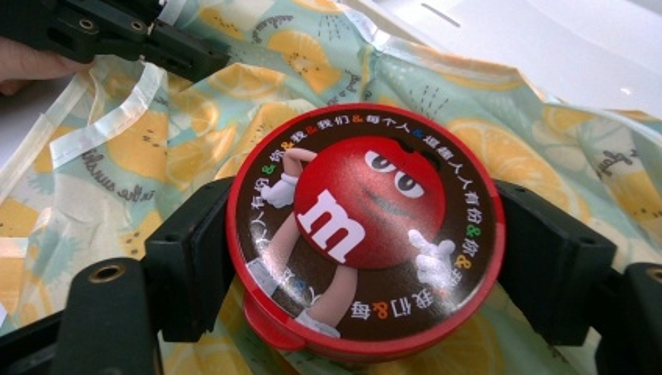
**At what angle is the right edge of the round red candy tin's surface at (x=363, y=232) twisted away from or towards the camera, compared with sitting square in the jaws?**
Towards by 1°.

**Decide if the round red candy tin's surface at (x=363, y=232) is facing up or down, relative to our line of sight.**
Up.

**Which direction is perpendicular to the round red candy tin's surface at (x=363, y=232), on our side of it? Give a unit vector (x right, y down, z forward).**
x=-0.01, y=-0.48, z=-0.88

